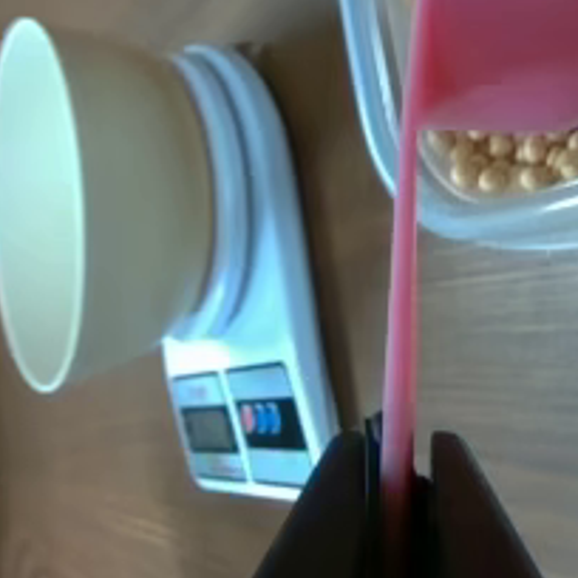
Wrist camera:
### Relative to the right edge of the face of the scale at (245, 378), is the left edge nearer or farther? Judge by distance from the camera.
farther

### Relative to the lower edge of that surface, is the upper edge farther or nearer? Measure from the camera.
nearer

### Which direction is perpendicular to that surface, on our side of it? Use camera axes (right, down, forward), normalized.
(-0.86, 0.22, -0.47)

